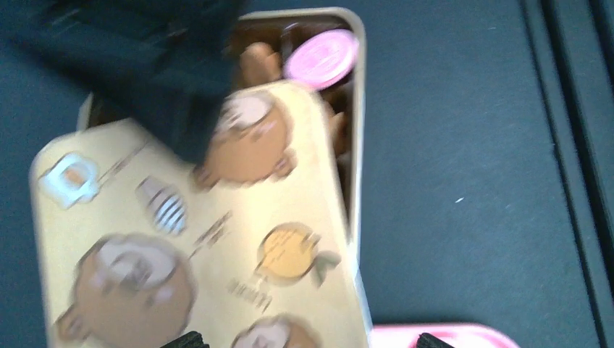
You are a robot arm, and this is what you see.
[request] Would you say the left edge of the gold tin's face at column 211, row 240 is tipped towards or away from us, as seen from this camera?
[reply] Away.
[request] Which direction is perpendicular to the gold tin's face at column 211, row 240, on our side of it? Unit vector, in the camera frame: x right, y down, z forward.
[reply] [-0.22, -0.17, -0.96]
